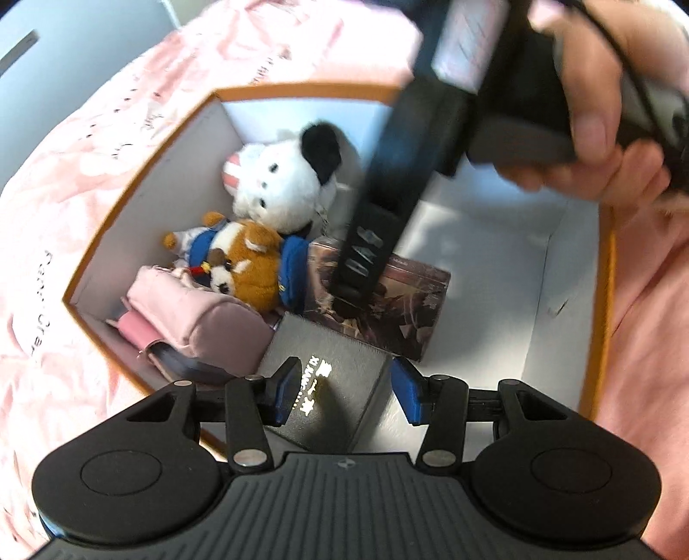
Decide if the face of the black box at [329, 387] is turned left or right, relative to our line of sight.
Left
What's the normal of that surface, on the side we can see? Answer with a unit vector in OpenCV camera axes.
x=-0.12, y=-0.44, z=-0.89
